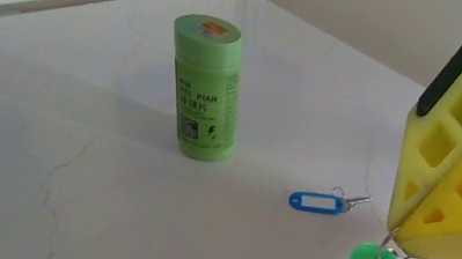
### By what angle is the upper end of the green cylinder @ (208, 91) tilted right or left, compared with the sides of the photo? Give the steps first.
Ends: upper (209, 16); lower (207, 160)
Result: 1 degree right

